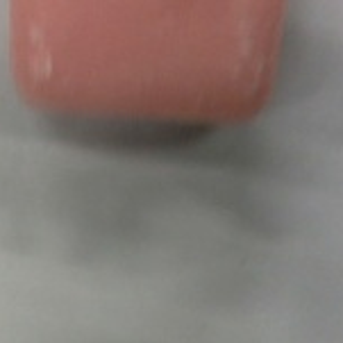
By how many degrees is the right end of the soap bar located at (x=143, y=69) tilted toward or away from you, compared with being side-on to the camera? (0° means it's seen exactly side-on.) 3° away from me
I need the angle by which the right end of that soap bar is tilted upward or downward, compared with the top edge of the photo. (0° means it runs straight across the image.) 1° downward
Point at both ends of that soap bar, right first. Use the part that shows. (x=279, y=71) and (x=10, y=68)
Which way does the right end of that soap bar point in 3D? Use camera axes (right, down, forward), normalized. (0.99, 0.02, 0.11)
